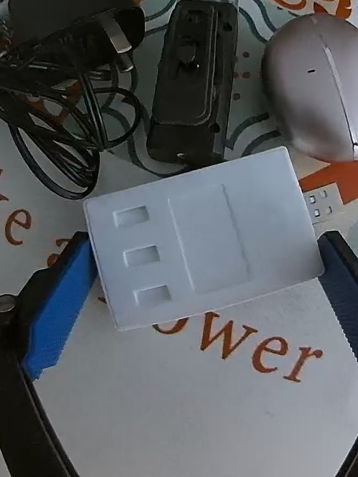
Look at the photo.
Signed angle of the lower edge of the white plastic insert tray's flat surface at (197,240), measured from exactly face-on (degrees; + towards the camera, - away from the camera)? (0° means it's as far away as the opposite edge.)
2
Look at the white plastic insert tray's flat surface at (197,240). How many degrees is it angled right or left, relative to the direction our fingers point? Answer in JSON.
{"direction": "left", "degrees": 1}
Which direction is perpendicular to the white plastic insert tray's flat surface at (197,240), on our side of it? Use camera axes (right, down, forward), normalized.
x=-0.09, y=-0.03, z=-1.00
